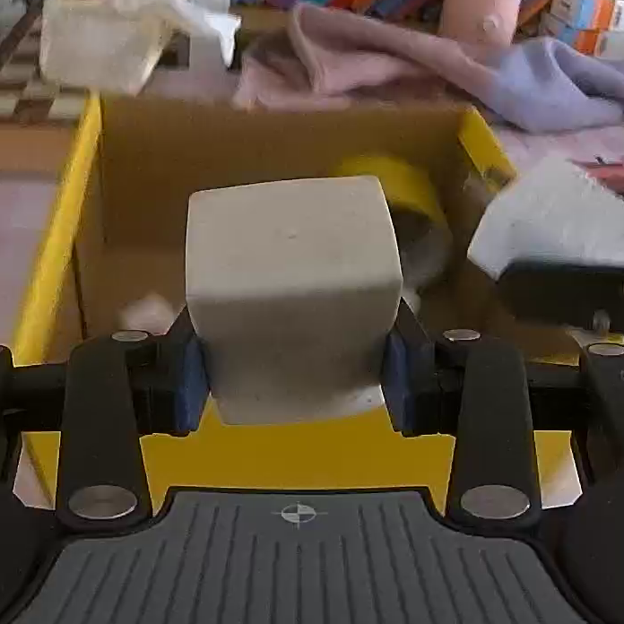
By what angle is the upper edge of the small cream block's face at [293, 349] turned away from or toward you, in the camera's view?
52° toward me
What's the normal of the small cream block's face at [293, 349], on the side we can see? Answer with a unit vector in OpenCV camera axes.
(0.06, 0.75, -0.66)
